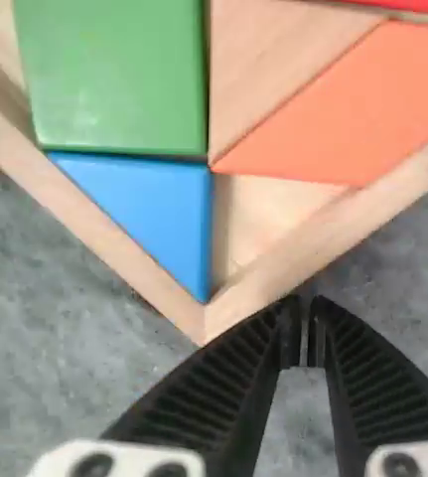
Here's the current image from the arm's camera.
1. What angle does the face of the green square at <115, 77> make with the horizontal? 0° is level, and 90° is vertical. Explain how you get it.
Normal (right, down, forward): [-0.19, 0.33, -0.93]
Up: [-0.18, 0.33, -0.93]
Result: 1°
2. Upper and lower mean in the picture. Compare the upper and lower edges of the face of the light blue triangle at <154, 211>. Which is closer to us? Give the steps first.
Normal (right, down, forward): [-0.20, 0.37, -0.91]
Result: upper
